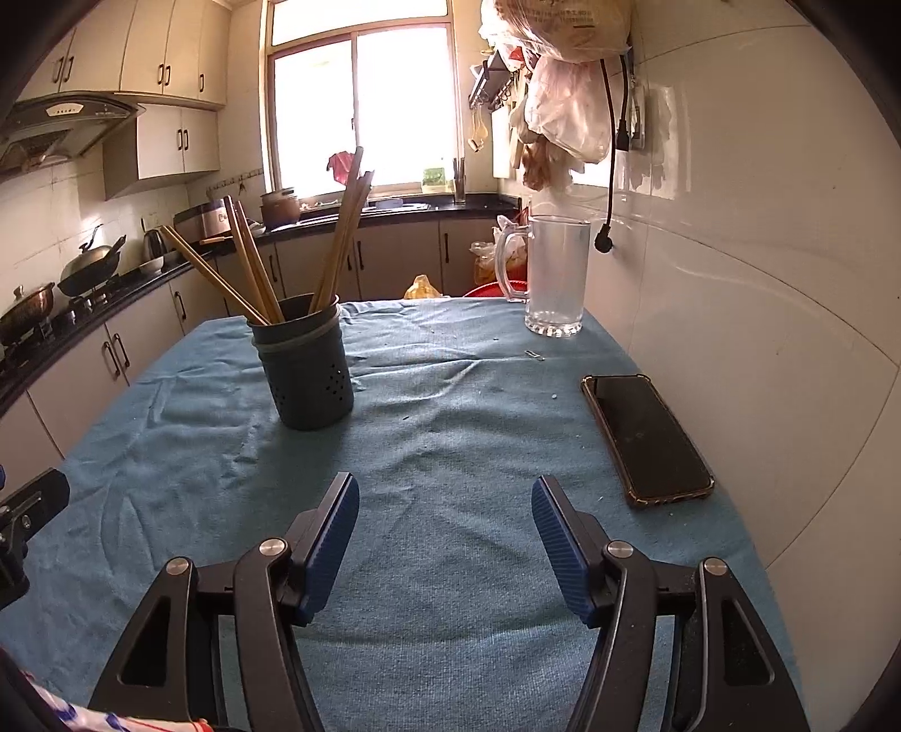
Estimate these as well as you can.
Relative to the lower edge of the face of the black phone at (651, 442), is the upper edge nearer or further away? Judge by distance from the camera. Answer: further away
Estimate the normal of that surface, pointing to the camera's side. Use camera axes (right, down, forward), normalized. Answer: (-0.09, -0.86, -0.51)
